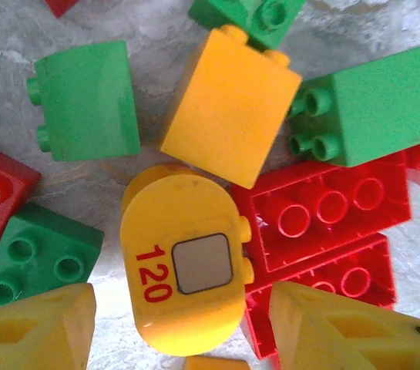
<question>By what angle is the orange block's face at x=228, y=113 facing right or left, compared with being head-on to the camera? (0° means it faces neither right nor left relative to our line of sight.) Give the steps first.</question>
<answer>Normal (right, down, forward): [0.28, 0.18, -0.94]
Result: 19 degrees right</answer>
